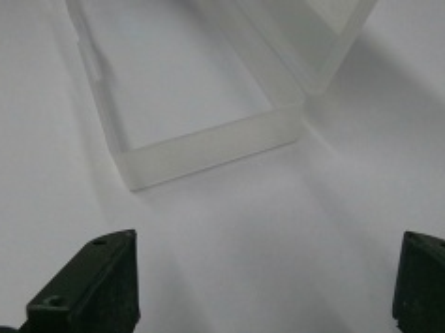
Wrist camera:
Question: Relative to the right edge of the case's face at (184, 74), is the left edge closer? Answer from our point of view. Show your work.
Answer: Normal (right, down, forward): (-0.07, -0.66, -0.75)
Result: no

